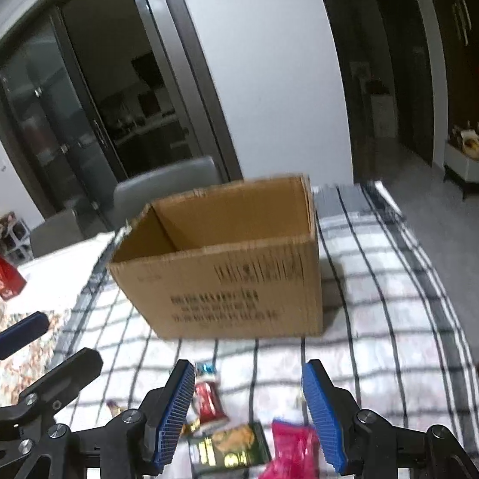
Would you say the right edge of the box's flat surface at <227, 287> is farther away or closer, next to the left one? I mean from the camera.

closer

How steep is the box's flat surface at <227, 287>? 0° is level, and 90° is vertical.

90 deg

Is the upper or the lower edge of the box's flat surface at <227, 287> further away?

lower

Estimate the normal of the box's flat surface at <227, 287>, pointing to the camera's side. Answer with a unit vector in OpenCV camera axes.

x=-0.16, y=0.60, z=-0.78

